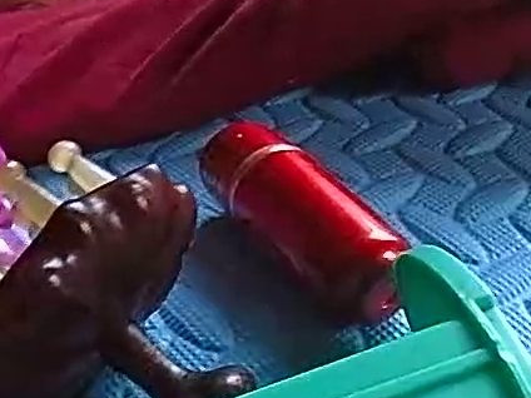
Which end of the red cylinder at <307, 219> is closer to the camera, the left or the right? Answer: Right
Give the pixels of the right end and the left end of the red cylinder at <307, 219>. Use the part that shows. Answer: <396, 308> and <214, 135>
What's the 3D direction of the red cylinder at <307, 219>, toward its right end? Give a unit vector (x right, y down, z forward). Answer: x=0.53, y=0.52, z=-0.67
